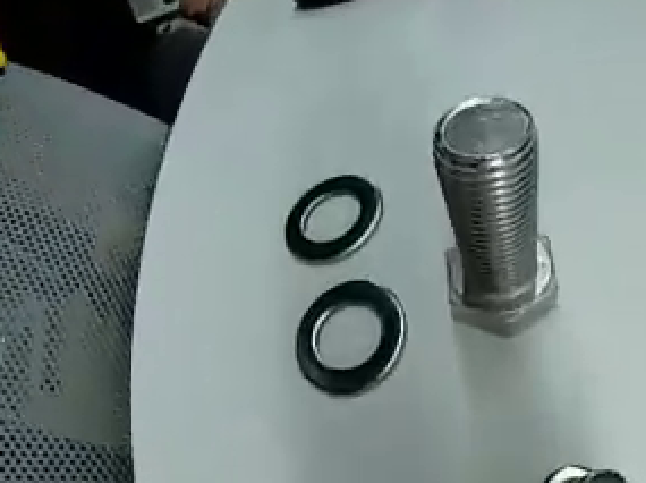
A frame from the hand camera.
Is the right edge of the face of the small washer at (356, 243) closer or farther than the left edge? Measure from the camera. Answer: closer
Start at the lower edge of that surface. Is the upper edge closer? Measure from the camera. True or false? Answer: false
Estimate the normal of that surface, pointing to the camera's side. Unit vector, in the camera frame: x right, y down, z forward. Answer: (-0.41, -0.53, -0.75)
